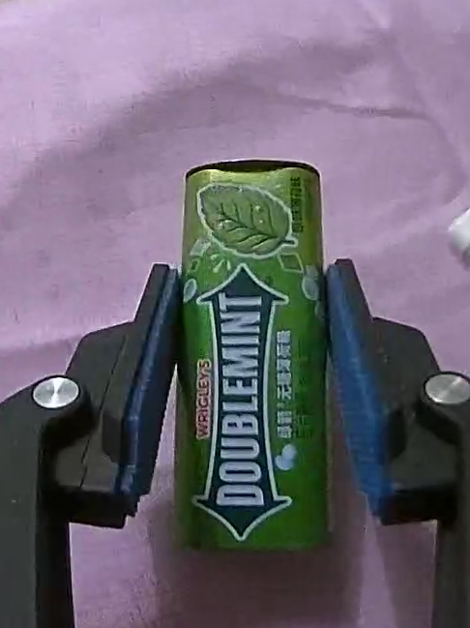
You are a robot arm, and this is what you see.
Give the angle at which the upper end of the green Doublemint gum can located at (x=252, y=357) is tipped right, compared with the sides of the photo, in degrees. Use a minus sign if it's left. 1
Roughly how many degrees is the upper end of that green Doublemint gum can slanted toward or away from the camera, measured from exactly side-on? 3° away
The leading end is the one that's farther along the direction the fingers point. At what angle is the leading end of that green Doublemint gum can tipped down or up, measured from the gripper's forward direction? 51° up
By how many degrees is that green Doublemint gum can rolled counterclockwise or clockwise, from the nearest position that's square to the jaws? 1° clockwise
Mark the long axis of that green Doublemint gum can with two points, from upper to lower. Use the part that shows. (x=256, y=161) and (x=249, y=551)
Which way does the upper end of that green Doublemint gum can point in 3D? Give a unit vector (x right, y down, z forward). [0.03, -0.99, 0.13]
